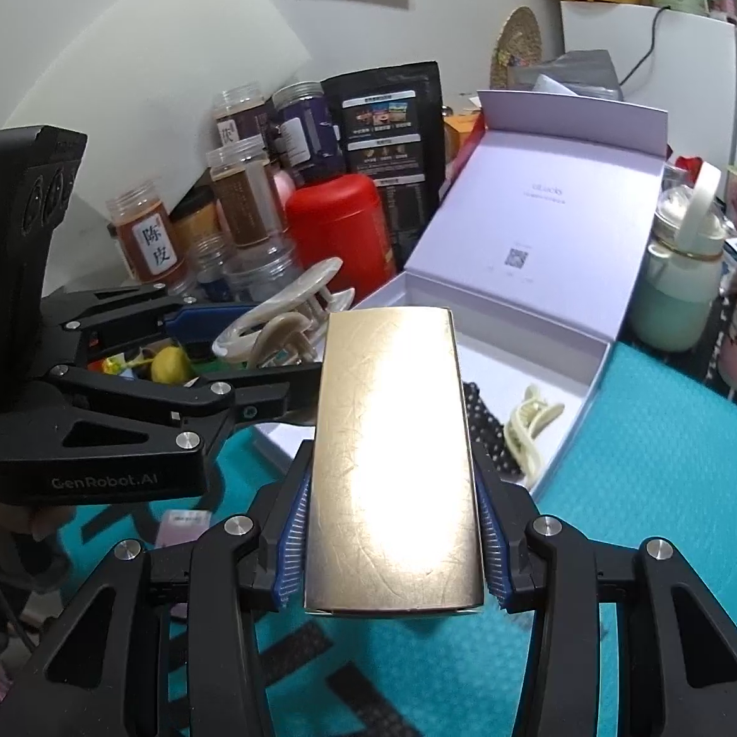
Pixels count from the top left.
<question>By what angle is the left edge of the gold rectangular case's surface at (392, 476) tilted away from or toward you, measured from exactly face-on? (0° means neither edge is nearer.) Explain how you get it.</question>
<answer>Normal (right, down, forward): x=-0.13, y=-0.59, z=-0.80
Result: away by 5°</answer>
